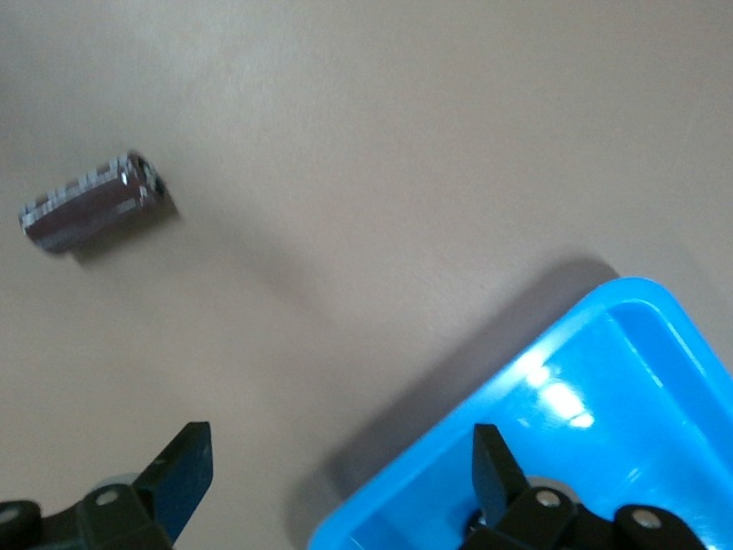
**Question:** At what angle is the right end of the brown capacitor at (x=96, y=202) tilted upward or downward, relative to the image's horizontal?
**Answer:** 28 deg upward

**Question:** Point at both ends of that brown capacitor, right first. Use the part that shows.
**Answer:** (x=155, y=171) and (x=29, y=238)

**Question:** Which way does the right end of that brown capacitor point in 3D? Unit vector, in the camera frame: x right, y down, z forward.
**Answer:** [0.88, -0.48, 0.03]

